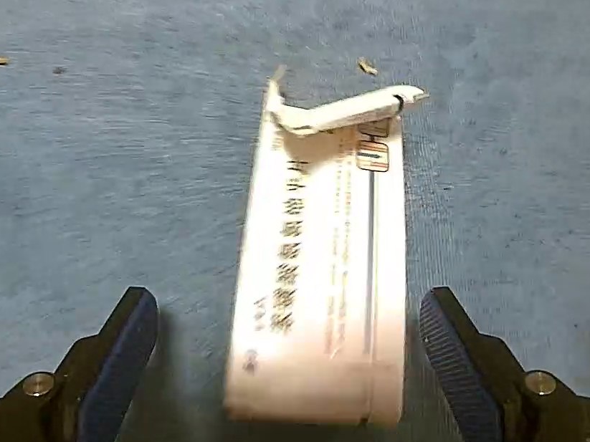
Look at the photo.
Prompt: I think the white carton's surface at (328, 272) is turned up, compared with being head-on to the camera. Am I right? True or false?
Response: True

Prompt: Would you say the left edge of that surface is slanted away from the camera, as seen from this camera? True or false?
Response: False

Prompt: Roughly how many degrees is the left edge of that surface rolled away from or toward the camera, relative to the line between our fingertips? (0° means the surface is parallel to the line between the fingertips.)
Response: Toward by 3 degrees

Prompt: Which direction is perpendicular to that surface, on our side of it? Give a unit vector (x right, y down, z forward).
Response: [0.08, -0.35, -0.93]

